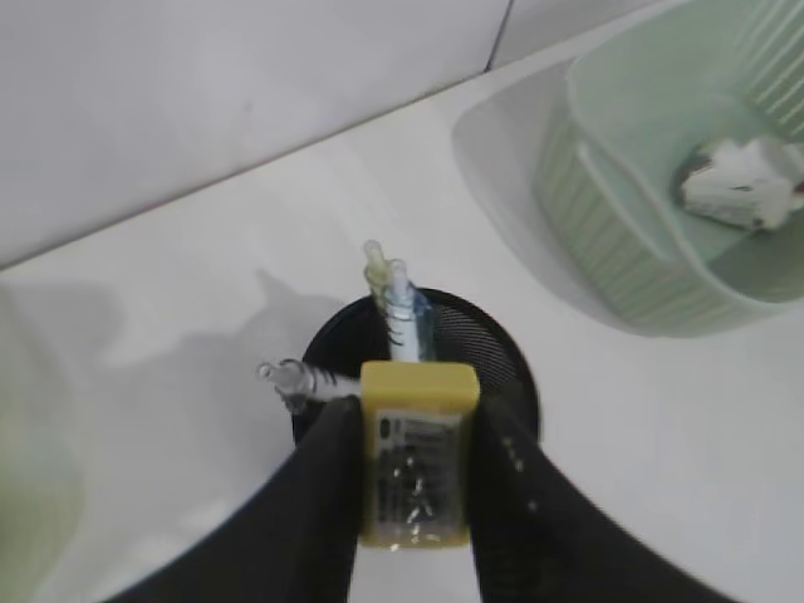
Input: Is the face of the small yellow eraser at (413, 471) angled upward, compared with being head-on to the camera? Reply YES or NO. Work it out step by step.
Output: Normal (right, down, forward): x=0.02, y=0.25, z=-0.97
Result: NO
